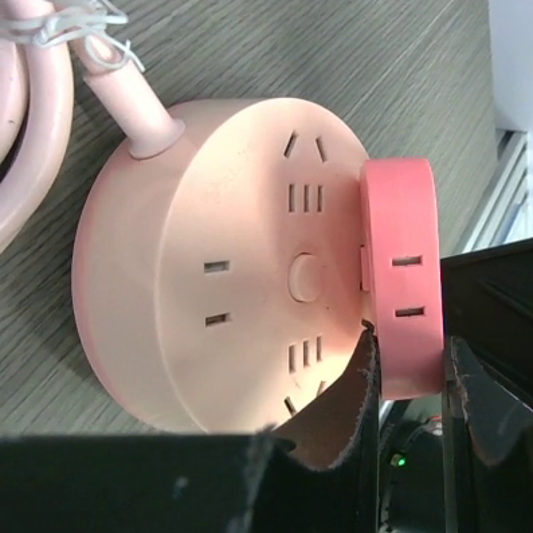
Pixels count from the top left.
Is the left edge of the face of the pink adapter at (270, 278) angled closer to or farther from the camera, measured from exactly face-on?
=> closer to the camera
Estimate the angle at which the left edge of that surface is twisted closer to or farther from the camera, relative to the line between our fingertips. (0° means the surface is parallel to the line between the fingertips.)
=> closer to the camera by 60 degrees
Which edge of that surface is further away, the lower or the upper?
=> the lower edge
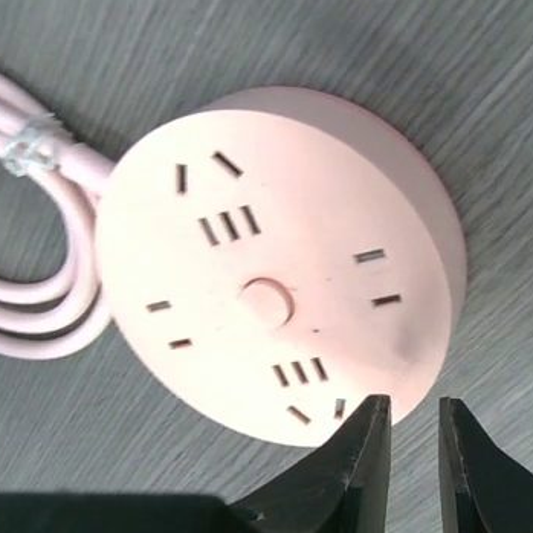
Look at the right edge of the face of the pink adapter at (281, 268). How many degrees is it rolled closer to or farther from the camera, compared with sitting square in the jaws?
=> closer to the camera by 10 degrees
